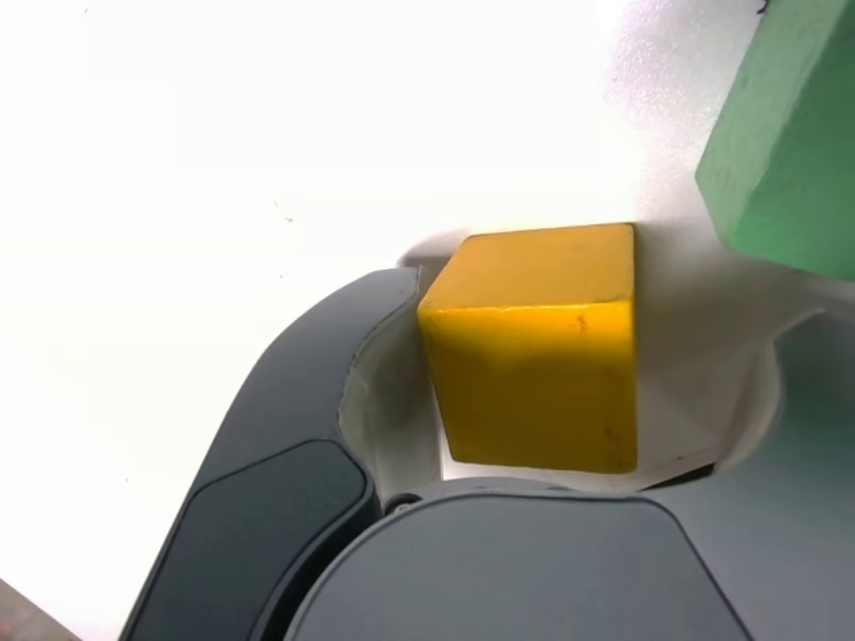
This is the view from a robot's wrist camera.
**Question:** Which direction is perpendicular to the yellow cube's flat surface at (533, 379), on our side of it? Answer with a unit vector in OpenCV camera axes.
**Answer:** [-0.31, 0.46, -0.83]

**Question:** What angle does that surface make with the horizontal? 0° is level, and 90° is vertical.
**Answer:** 2°

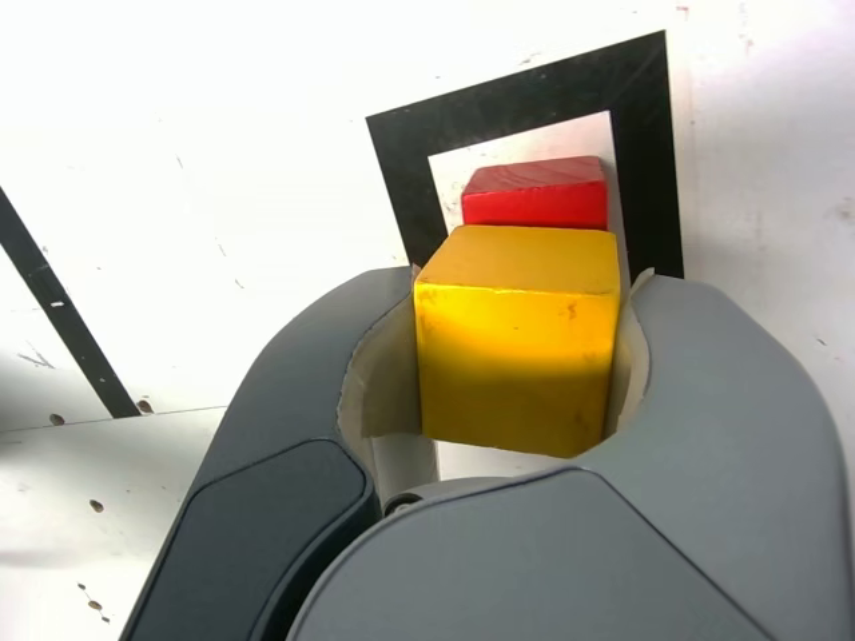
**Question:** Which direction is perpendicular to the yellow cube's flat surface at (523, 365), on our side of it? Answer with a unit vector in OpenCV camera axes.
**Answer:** [-0.26, 0.32, -0.91]

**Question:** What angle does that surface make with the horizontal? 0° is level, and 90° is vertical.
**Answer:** 9°

